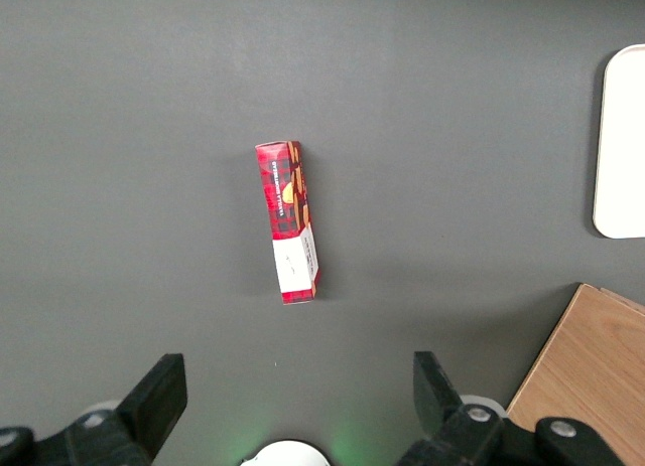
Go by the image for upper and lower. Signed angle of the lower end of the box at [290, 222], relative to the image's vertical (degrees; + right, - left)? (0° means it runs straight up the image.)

8

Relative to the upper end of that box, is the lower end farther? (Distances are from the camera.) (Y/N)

Y

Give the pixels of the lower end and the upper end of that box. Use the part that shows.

[302, 301] and [279, 141]

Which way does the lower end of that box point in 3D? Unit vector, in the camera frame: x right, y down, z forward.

(0.13, 0.97, 0.20)

